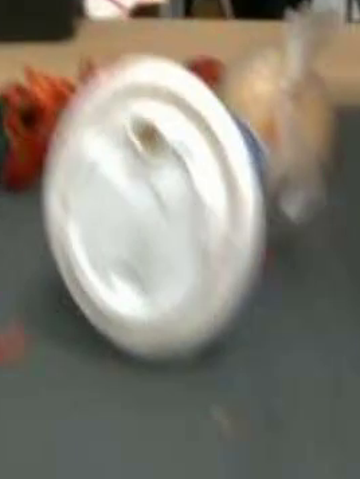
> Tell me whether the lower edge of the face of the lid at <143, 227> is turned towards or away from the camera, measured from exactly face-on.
Away.
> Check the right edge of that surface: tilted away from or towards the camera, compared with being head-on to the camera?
Towards.
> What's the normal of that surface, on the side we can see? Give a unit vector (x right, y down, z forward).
x=-0.25, y=0.21, z=-0.95
